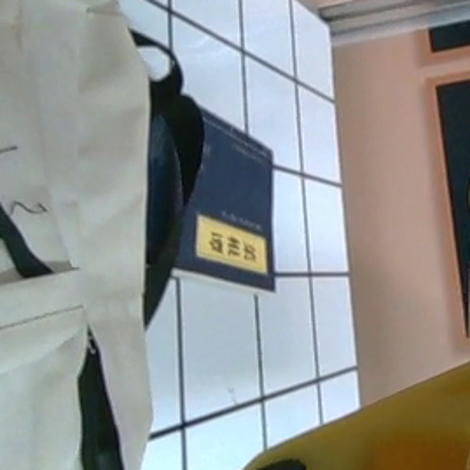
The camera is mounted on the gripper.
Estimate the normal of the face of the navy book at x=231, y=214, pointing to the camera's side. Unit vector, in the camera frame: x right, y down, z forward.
x=0.86, y=-0.15, z=-0.50
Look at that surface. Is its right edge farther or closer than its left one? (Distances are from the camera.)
farther
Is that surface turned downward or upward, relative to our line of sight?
up
